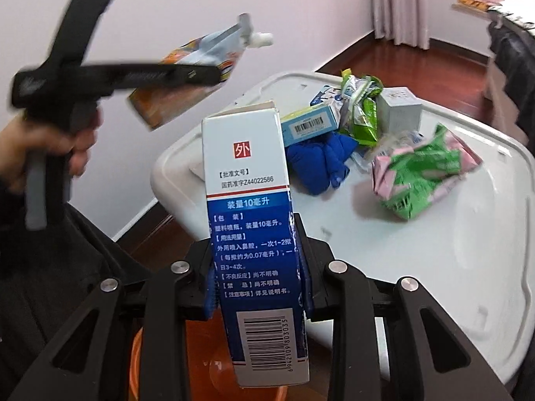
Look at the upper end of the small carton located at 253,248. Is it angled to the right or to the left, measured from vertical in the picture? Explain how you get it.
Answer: Ends: upper 232,106; lower 278,387
Result: left
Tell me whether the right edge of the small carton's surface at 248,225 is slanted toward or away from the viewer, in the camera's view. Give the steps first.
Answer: Normal (right, down, forward): (-0.07, -0.04, -1.00)
Result: toward
